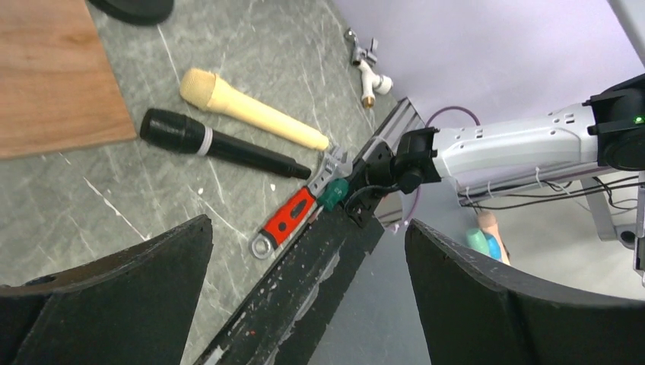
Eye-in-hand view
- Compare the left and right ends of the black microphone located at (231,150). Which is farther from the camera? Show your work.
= Ends: right (310,173); left (141,123)
Axis, left to right (right, down, forward): x=0.71, y=0.20, z=0.67
Result: The right end.
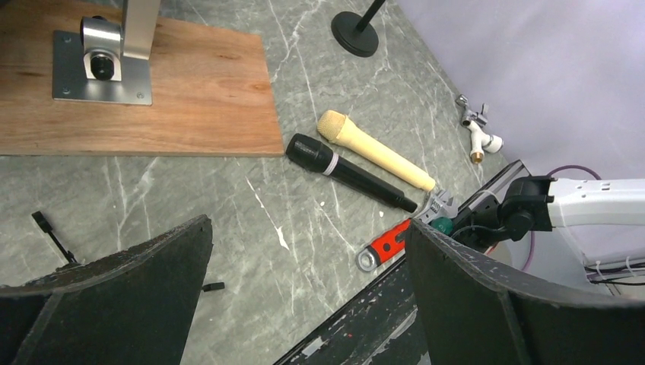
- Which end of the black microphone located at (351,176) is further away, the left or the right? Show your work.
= Ends: left (289,143); right (415,210)
Axis, right to left (right, down, forward): x=-0.83, y=-0.42, z=-0.37
Result: The right end.
